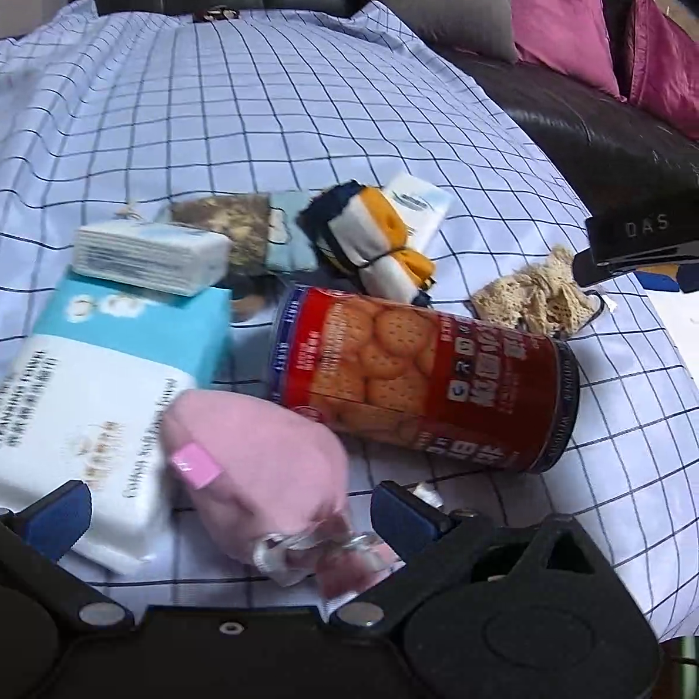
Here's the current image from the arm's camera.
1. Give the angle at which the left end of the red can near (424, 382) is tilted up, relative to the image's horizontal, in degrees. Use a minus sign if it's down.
14
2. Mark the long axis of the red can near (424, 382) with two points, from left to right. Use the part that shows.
(270, 346) and (574, 421)
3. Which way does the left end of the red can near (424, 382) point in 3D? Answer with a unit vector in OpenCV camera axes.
[-0.97, -0.21, 0.07]
